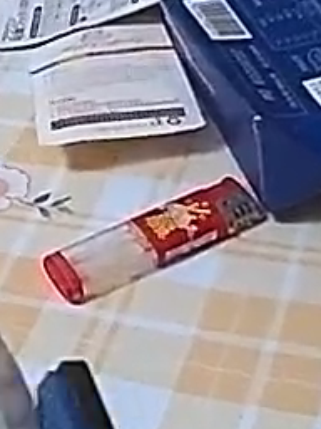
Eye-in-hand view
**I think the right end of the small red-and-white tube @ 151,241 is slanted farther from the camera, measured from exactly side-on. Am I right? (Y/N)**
Y

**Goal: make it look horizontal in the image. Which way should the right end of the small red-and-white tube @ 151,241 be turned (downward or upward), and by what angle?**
turn it down by 25 deg

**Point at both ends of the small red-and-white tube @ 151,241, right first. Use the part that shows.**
255,193 and 46,288

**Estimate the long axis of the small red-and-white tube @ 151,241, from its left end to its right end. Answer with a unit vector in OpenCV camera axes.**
x=0.87, y=-0.38, z=0.31

